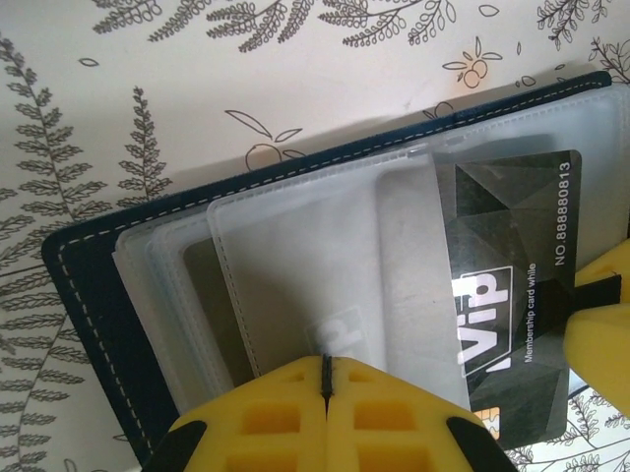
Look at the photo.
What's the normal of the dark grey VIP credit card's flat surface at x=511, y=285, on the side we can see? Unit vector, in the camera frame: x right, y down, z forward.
x=0.17, y=0.21, z=-0.96
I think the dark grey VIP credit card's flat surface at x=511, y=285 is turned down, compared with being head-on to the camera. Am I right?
Yes.
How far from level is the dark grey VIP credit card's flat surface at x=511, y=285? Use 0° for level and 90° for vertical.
9°.
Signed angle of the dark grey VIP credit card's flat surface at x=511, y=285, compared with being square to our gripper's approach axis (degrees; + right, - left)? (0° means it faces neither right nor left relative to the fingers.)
11
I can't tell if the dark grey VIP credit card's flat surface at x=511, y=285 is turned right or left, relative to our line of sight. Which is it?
Right.
